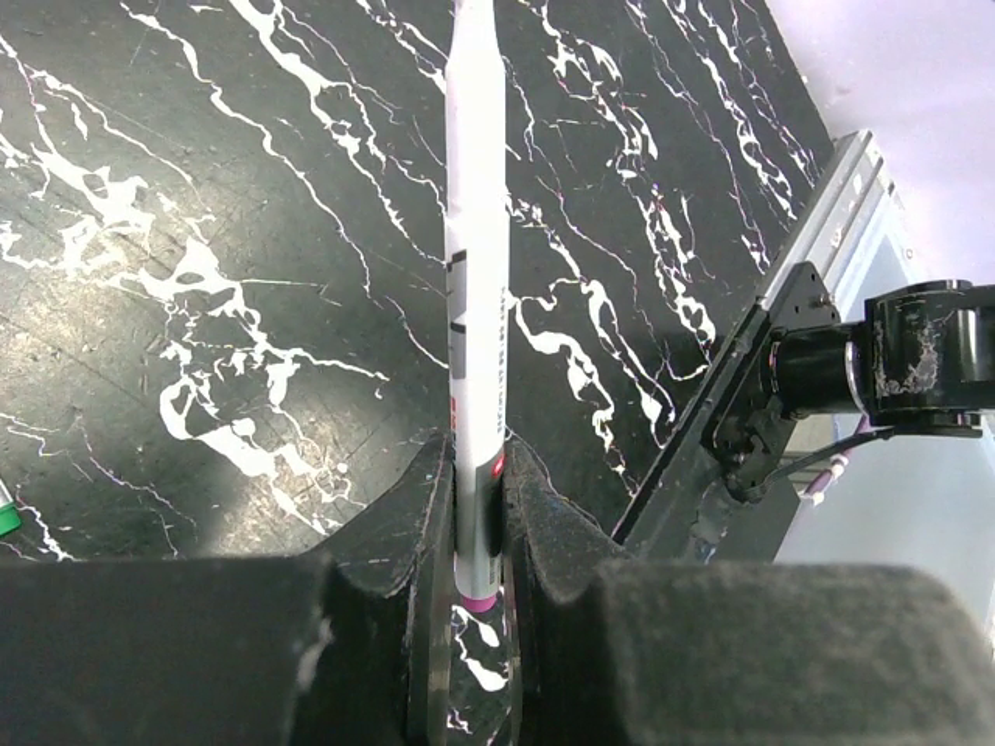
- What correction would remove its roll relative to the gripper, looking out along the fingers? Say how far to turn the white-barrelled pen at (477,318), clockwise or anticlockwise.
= Turn it anticlockwise by 1 degree.
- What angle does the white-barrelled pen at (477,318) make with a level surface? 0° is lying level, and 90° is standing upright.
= 32 degrees.
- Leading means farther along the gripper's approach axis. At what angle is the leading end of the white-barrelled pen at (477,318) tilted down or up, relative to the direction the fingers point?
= Up by 73 degrees.
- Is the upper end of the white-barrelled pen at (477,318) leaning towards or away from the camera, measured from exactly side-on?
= Towards the camera.
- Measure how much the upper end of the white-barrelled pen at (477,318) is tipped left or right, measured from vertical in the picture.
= 0 degrees.
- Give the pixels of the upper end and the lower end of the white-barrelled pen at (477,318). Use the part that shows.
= (479,0) and (475,611)
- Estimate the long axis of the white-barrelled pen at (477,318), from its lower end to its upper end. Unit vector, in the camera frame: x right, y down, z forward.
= (0.02, -0.84, -0.54)
